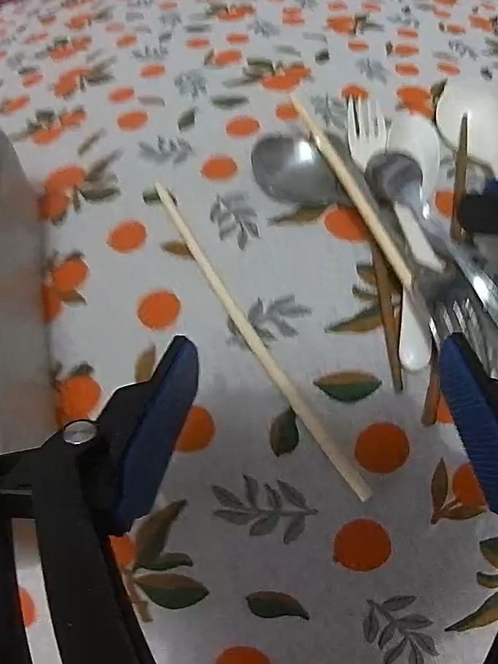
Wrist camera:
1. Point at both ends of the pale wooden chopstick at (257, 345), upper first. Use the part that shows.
(156, 184) and (369, 498)
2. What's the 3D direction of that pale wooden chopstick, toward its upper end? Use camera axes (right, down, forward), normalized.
(-0.50, -0.76, 0.42)
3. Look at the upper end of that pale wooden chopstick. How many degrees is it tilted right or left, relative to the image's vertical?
34° left.
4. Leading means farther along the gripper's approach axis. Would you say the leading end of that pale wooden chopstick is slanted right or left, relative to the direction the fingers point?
Left.
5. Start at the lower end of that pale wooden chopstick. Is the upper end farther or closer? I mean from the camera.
Farther.
